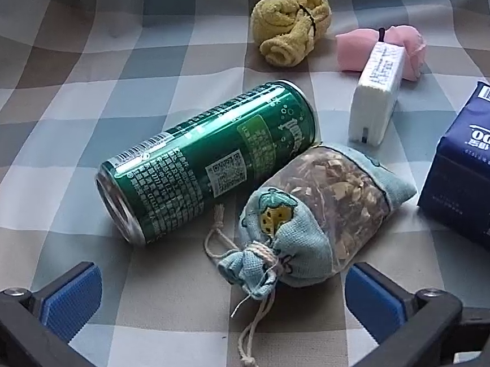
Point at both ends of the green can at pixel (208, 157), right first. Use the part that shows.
(308, 100) and (109, 215)
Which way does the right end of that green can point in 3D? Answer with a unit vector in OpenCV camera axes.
[0.77, -0.49, 0.40]
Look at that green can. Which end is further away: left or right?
Right.
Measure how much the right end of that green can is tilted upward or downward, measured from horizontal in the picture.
Up by 30 deg.
